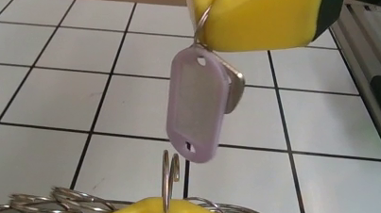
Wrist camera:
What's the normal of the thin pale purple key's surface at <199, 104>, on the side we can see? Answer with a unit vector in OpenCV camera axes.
[-0.49, 0.31, -0.82]
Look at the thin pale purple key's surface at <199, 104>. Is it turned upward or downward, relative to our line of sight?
down
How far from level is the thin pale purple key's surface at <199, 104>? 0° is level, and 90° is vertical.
74 degrees
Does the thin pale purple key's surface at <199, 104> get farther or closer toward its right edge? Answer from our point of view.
closer
